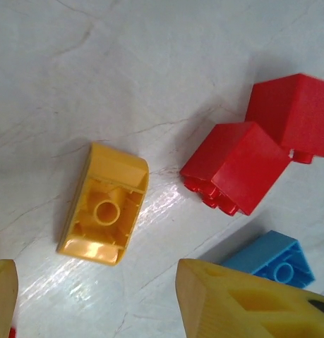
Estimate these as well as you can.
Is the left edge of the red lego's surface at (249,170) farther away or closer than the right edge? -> Closer.
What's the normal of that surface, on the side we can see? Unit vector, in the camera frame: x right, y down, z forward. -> [0.42, 0.12, -0.90]
